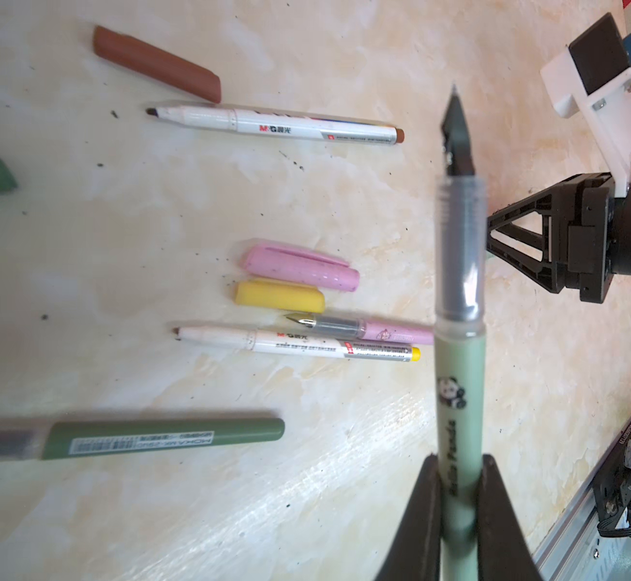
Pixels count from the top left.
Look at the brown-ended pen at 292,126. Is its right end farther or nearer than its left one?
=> farther
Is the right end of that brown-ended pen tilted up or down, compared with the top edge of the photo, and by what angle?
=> down by 6 deg
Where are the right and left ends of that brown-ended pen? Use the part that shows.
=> 402,137 and 146,112
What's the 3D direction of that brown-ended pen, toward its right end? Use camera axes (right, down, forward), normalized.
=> (0.94, -0.20, 0.29)
